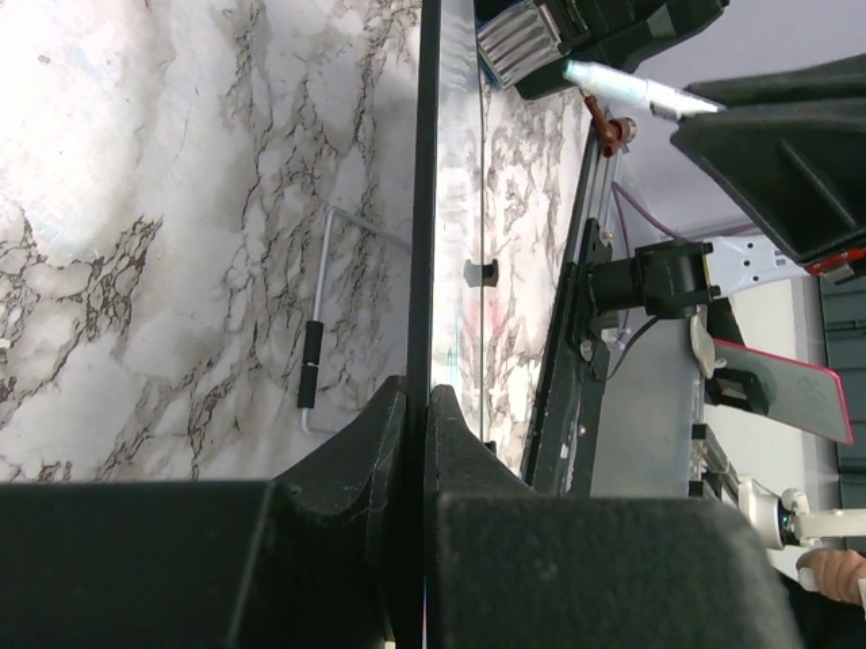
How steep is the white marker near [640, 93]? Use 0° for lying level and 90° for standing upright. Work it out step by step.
Ends: right [720, 117]; left [564, 70]
Axis, left to right (right, down, forward): x=0.97, y=0.20, z=0.14
Up: x=0.77, y=-0.11, z=-0.63
Result: 39 degrees
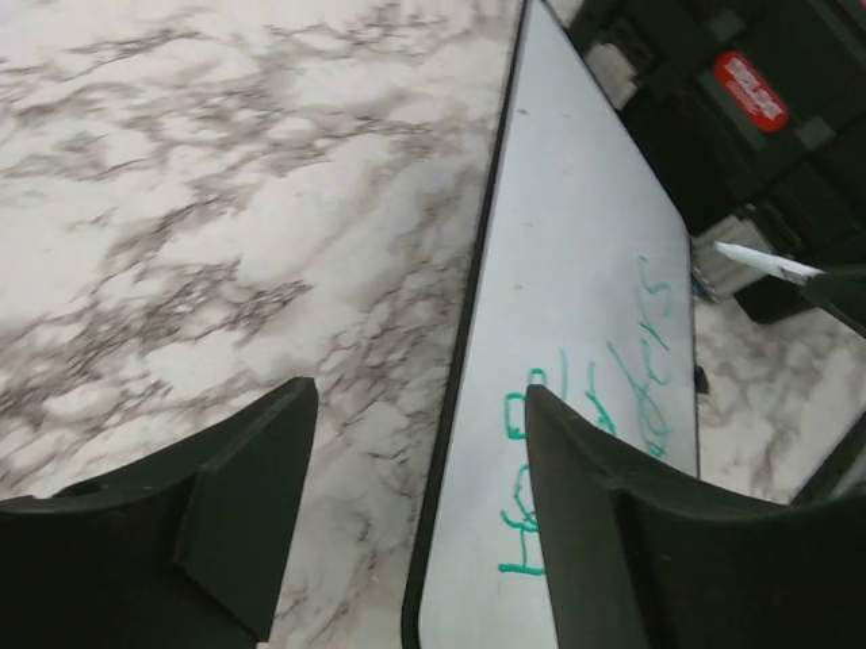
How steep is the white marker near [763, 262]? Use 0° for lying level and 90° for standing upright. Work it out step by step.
Ends: right [817, 280]; left [713, 245]
Axis, left to right (right, down, forward): x=0.79, y=0.41, z=-0.45
Up: x=0.33, y=-0.37, z=-0.87
Result: 30 degrees
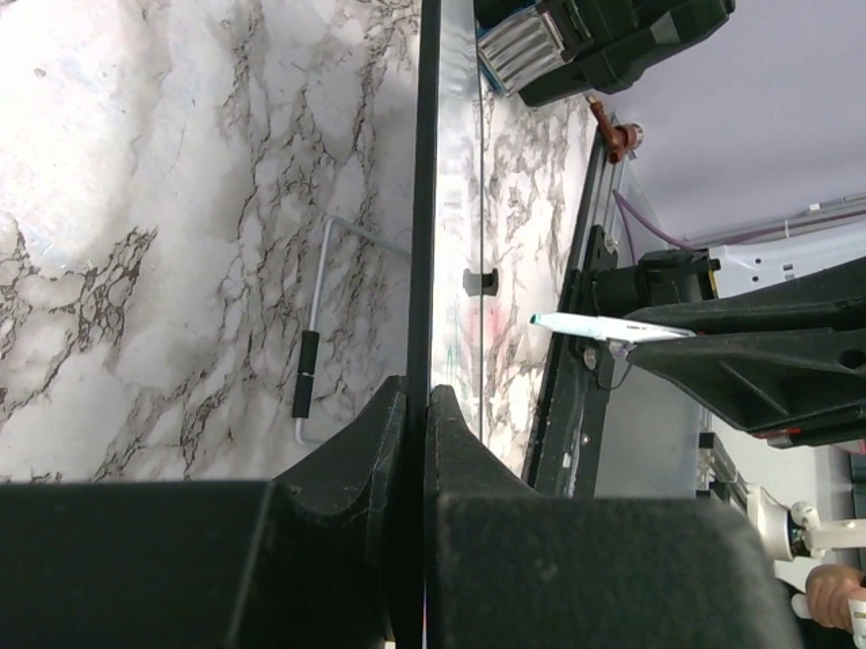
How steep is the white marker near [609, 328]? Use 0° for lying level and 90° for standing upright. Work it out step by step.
Ends: left [530, 320]; right [694, 337]
Axis, right to left (right, down, forward): x=-0.99, y=-0.10, z=-0.08
Up: x=0.76, y=-0.12, z=-0.64
Result: 43 degrees
